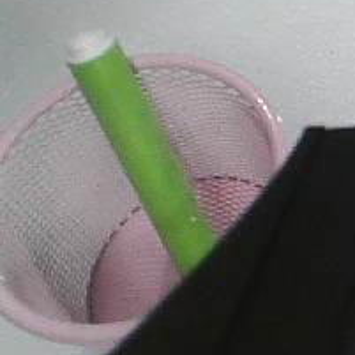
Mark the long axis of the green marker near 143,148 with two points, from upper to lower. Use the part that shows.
83,33 and 202,263
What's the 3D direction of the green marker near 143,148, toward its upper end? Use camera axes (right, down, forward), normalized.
[-0.38, -0.75, -0.54]
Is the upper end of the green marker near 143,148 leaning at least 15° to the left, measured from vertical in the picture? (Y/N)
Y
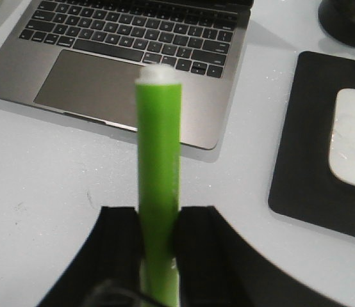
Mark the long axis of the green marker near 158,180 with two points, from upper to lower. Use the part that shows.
156,64 and 160,306
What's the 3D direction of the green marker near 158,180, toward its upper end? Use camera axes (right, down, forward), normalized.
[0.00, -0.95, -0.30]
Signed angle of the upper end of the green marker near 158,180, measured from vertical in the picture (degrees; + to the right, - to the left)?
-1
